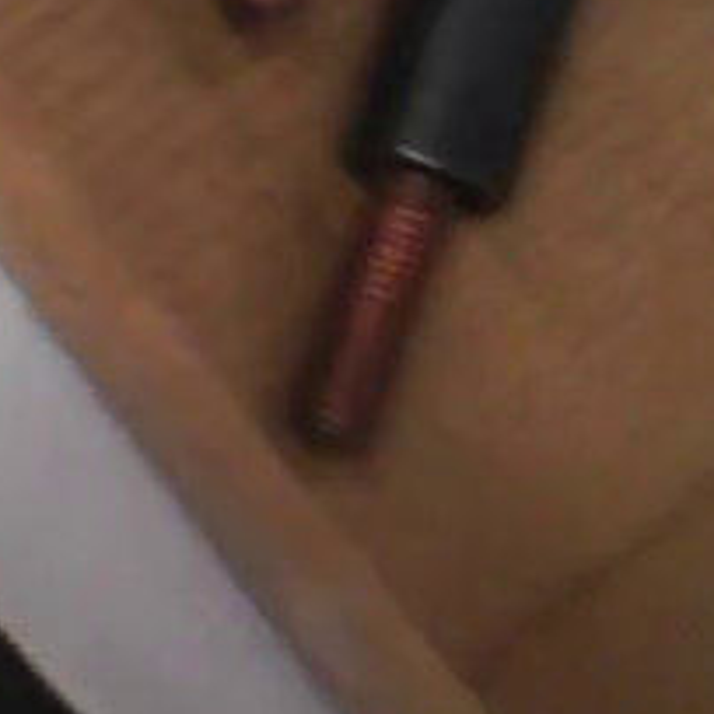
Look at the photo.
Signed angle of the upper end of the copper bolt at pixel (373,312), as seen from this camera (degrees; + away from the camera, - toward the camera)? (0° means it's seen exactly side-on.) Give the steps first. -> Ends: upper (428,174); lower (318,448)
Axis, lower to upper (right, down, forward): (0.36, -0.93, 0.05)
Result: 4
